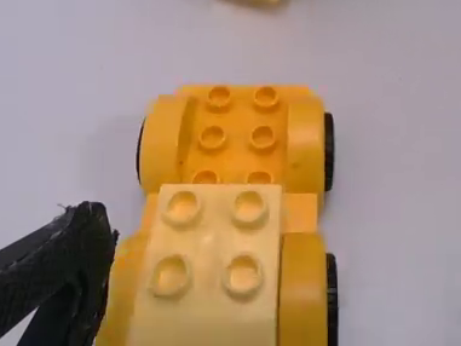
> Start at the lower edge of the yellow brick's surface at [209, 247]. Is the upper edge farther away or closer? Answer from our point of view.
farther away
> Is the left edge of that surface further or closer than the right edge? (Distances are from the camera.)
further
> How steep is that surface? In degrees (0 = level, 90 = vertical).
2 degrees
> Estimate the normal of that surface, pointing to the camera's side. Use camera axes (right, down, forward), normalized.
x=-0.16, y=-0.48, z=-0.86
